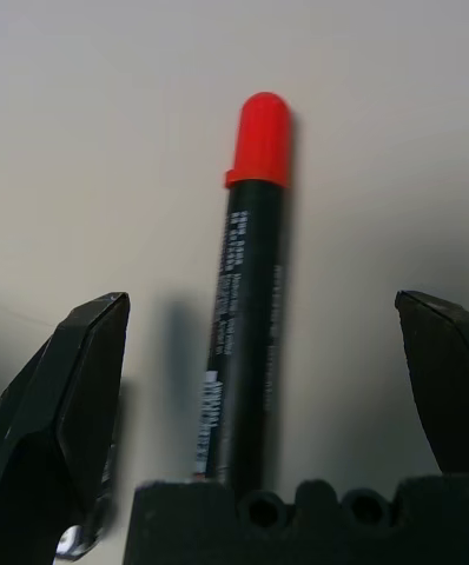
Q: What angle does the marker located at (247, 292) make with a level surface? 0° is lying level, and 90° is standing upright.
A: 1°
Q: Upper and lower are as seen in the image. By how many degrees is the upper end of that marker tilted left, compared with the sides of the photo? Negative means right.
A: -6
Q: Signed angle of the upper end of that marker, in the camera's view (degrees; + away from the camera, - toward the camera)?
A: 16
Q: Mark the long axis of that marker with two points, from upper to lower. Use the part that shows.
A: (270, 93) and (224, 494)
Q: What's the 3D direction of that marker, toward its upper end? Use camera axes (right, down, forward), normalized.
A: x=0.12, y=-0.96, z=0.25
